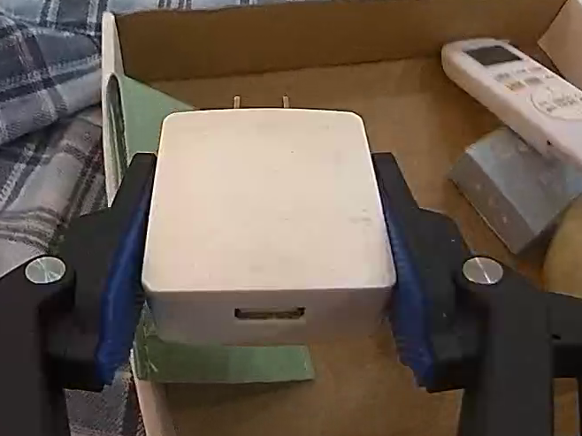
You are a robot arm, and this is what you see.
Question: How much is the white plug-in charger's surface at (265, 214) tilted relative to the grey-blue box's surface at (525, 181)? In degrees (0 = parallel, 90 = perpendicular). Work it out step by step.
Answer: Normal (right, down, forward): [0.05, -0.62, -0.78]
Other normal: [0.10, -0.42, -0.90]
Result: 14°

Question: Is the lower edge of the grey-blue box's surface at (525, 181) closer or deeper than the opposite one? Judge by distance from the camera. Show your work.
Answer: Normal (right, down, forward): [0.10, -0.42, -0.90]
Result: Closer

